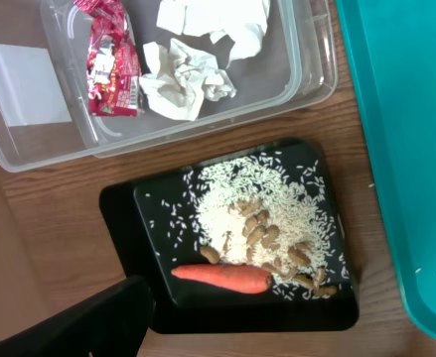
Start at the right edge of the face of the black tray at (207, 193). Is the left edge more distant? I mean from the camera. yes
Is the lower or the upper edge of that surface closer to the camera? the upper edge
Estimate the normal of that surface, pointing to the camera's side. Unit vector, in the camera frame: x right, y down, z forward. [-0.56, 0.23, -0.80]
